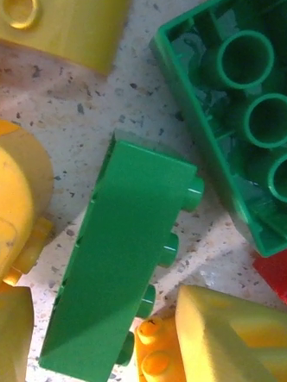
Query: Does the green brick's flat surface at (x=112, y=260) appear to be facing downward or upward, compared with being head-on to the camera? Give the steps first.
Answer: Normal (right, down, forward): [0.10, 0.26, -0.96]
Result: Downward
